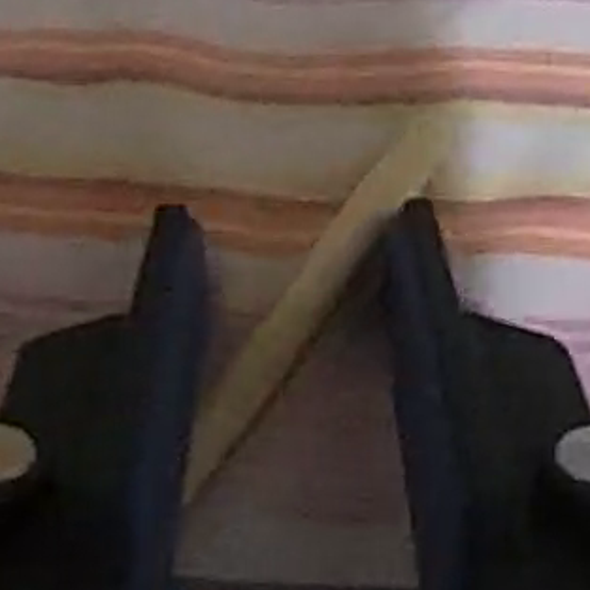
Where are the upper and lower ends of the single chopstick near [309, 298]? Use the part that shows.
[442, 99] and [172, 492]
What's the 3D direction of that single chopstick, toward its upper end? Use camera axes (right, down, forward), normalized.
[0.54, -0.80, 0.25]
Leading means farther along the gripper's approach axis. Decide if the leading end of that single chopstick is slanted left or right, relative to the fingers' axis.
Right.
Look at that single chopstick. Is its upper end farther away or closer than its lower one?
Farther away.
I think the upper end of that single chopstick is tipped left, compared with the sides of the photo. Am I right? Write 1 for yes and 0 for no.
0
